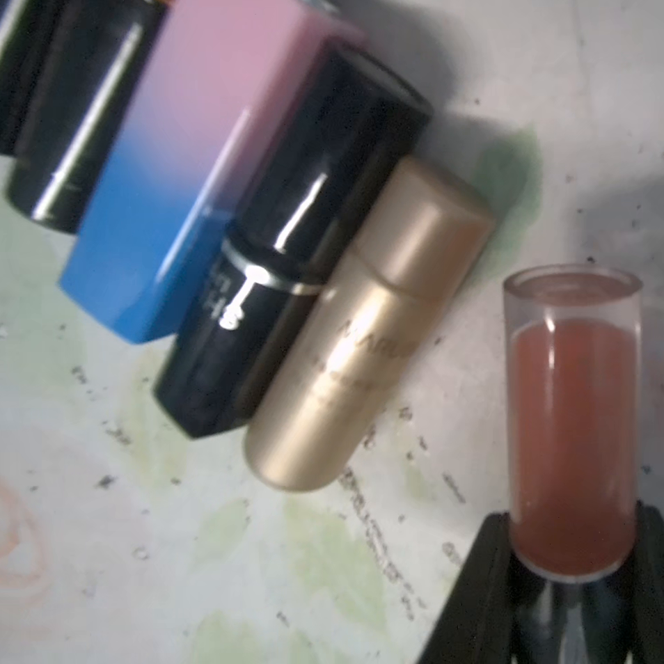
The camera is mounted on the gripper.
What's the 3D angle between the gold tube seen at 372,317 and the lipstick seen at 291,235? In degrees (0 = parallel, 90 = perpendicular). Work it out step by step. Ends: upper 457,178; lower 271,485
Axis, lower to upper (right, down, forward): (0.42, -0.75, -0.51)
Other ends: upper 389,70; lower 176,432
Other axis, lower to upper: (0.44, -0.73, -0.52)
Result: 2 degrees.
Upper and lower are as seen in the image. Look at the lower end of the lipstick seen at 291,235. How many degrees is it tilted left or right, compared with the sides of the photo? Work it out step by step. Ends: lower 176,432; upper 389,70
Result: Left by 30 degrees.
